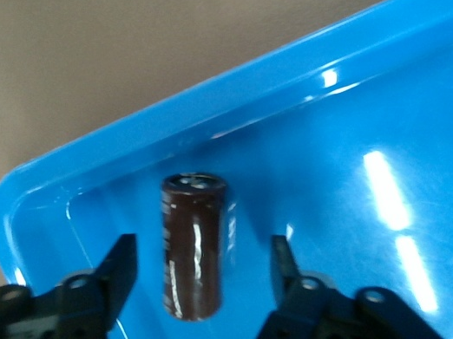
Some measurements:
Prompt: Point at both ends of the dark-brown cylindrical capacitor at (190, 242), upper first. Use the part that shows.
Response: (190, 173) and (191, 320)

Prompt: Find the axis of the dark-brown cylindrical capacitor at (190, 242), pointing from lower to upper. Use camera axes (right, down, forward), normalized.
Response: [0.01, -0.97, -0.24]

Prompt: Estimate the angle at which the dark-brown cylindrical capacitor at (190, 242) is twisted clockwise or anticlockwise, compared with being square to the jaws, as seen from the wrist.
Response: clockwise by 2 deg

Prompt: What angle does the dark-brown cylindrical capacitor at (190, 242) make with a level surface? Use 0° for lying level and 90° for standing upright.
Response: 0 deg

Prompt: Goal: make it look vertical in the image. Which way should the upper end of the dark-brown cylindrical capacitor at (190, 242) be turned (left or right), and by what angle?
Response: 0 deg

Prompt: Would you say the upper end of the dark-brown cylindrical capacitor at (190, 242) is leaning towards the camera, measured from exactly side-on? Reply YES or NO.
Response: YES

